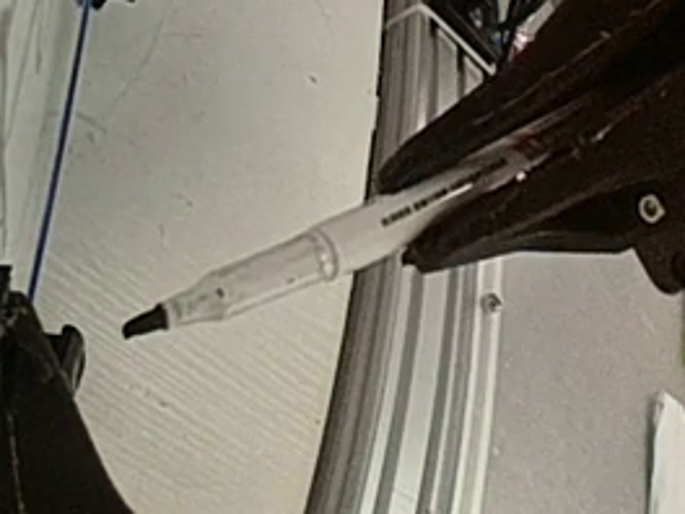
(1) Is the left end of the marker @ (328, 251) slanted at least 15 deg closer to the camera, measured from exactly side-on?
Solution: yes
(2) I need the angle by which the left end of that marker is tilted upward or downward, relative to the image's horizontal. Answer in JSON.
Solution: {"direction": "down", "degrees": 24}
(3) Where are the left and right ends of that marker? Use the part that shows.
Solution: (122, 332) and (527, 151)
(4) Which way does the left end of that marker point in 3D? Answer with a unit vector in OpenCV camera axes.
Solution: (-0.83, 0.36, -0.44)
